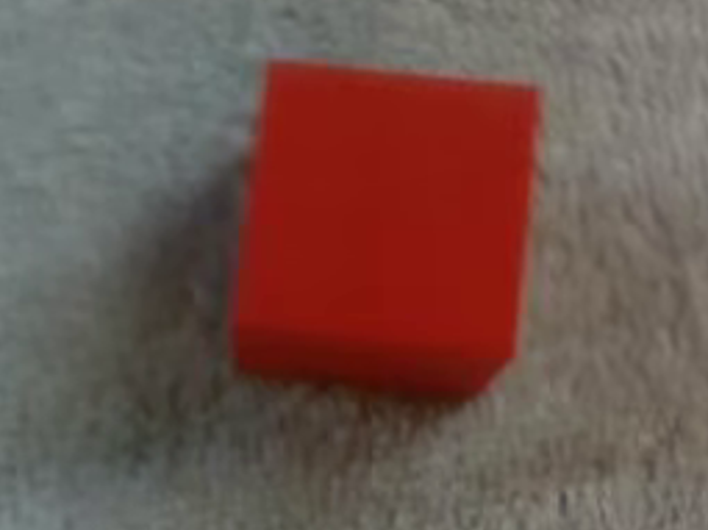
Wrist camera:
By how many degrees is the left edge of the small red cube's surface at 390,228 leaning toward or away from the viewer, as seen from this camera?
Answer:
Toward by 6 degrees.
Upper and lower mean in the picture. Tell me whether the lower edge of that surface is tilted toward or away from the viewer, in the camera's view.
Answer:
Toward.
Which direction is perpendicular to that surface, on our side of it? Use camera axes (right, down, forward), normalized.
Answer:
(0.08, -0.25, -0.97)
